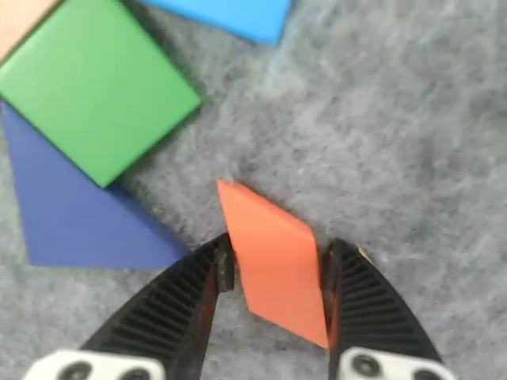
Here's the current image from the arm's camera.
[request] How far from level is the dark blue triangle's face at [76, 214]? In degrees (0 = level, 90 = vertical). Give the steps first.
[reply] Normal (right, down, forward): (0.08, 0.42, -0.90)
Up: (0.07, 0.44, -0.89)
Result: 2°.
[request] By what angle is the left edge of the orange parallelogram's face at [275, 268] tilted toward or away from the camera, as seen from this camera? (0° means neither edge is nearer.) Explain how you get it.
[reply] Normal (right, down, forward): (-0.05, 0.46, -0.89)
Result: 0°.
